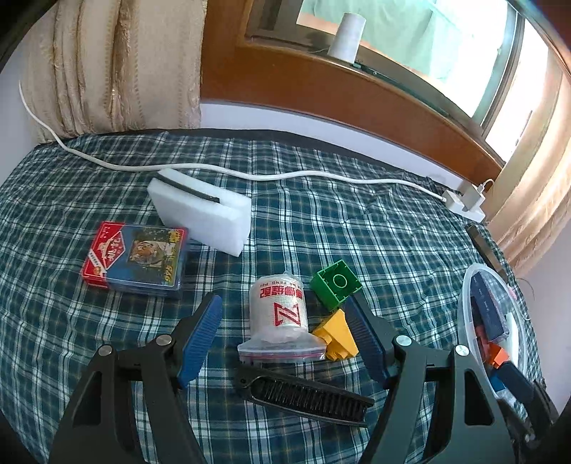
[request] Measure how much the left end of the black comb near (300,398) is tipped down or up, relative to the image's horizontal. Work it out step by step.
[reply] Ends: left (231,374); right (371,411)
Result: 15 degrees up.
